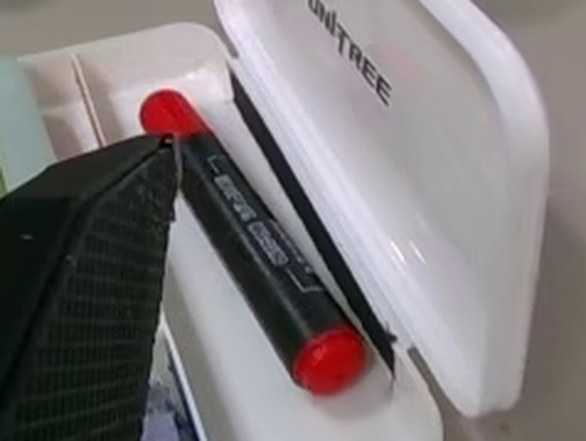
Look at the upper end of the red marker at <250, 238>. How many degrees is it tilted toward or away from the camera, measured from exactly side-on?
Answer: Away from the camera by 46°
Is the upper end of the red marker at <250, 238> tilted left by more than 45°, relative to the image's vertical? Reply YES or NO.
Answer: NO
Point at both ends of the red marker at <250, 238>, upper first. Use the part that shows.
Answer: <161, 89> and <342, 390>
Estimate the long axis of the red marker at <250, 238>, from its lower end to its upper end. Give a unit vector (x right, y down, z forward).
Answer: (-0.40, -0.60, 0.70)
